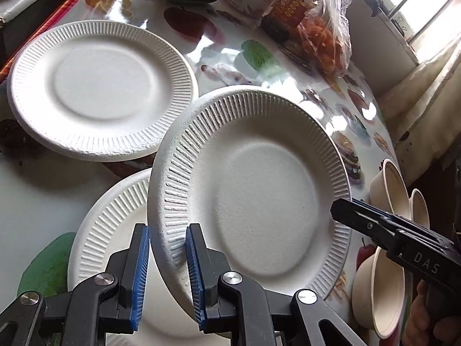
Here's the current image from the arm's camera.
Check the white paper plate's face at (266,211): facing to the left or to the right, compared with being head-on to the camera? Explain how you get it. Normal (right, down, forward): [0.51, -0.24, -0.82]
Result: Right
